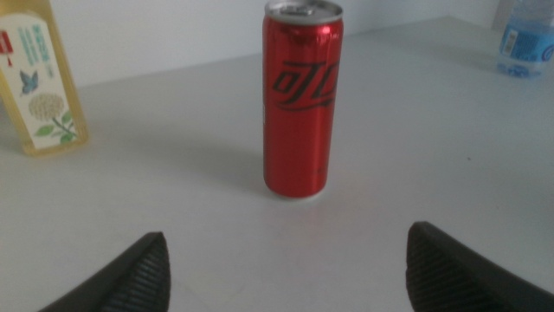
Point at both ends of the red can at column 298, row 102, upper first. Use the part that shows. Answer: column 299, row 0 and column 297, row 197
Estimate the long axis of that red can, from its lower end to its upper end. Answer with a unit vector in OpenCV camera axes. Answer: x=-0.02, y=-0.79, z=-0.61
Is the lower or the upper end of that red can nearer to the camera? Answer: upper
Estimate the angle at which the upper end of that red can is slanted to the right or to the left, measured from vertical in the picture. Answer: right by 1 degree
